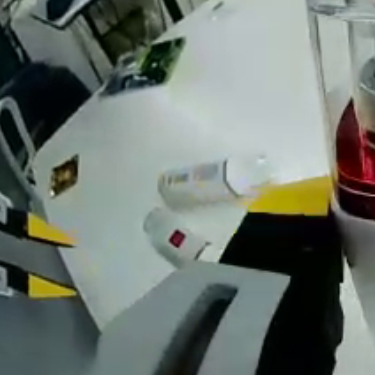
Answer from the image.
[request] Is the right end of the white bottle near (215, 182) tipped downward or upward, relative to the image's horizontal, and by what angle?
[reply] 11° upward
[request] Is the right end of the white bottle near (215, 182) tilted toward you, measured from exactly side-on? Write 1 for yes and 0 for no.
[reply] 1
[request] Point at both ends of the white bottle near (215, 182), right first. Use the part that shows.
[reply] (270, 170) and (159, 192)
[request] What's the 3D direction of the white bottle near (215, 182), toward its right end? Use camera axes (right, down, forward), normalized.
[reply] [0.86, -0.20, -0.47]
